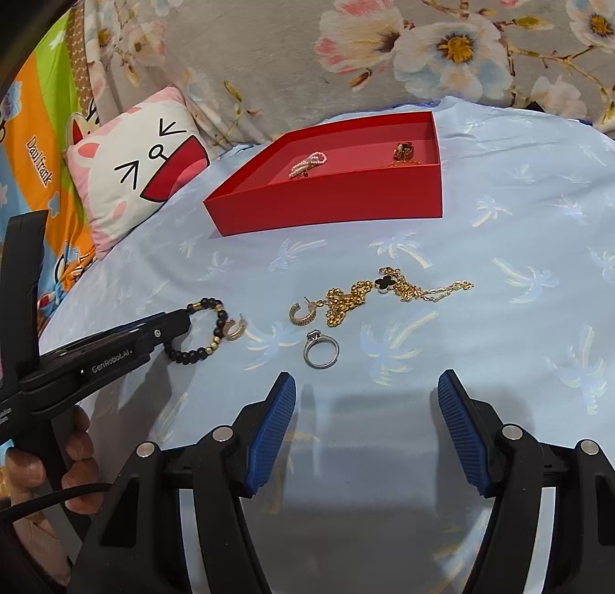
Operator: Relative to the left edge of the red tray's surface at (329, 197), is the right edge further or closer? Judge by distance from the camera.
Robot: closer
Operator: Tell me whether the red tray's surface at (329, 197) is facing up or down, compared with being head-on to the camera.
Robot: down
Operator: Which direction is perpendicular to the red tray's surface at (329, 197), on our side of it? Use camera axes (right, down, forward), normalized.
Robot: x=-0.29, y=0.75, z=-0.59
